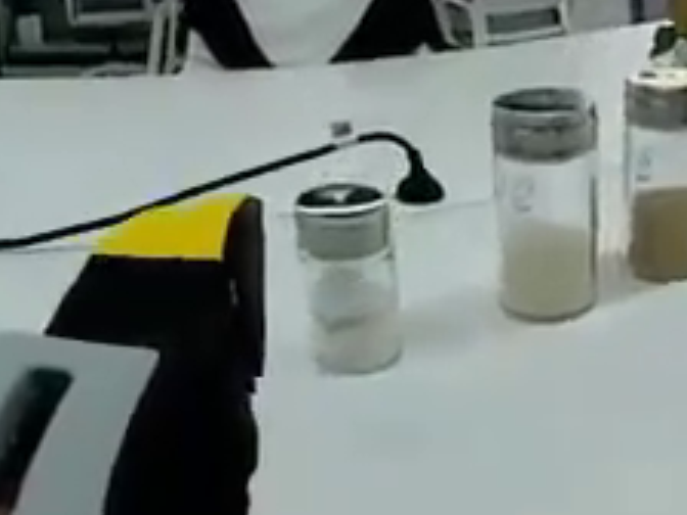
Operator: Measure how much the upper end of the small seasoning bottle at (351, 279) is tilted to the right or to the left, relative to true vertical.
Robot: to the right by 1°
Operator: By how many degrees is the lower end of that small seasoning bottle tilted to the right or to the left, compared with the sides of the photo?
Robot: to the right by 7°
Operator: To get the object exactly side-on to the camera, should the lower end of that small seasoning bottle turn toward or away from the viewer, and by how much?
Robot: turn it toward the viewer by 27°
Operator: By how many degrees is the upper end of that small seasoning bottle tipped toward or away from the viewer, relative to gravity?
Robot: away from the viewer by 4°
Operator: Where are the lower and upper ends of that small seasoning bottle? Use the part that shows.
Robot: (364, 372) and (341, 184)
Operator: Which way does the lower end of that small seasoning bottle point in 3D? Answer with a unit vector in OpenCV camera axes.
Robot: x=0.08, y=0.91, z=0.41
